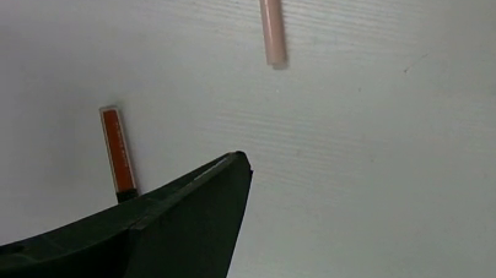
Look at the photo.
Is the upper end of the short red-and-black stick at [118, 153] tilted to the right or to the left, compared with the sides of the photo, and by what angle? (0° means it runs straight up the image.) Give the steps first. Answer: Ends: upper [108, 106]; lower [128, 199]
Result: to the left by 12°
